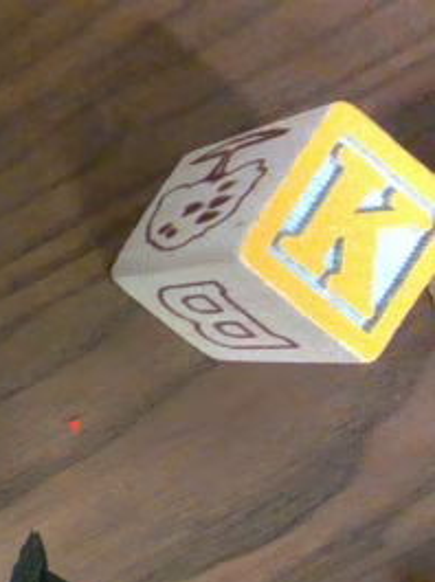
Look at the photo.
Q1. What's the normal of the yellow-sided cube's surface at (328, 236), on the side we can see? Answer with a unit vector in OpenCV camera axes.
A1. [0.65, -0.07, -0.75]

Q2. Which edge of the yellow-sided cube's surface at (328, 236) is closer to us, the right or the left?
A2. The left edge

